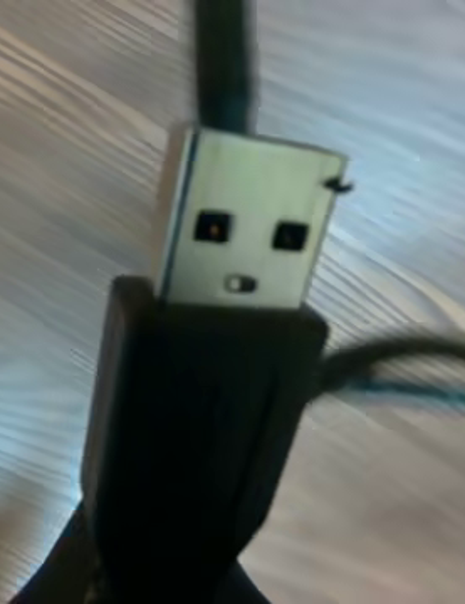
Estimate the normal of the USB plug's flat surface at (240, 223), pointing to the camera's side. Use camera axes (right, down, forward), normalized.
(0.31, 0.24, -0.92)
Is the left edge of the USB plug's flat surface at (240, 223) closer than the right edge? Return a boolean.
true
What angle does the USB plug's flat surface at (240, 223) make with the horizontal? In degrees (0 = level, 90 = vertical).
16°
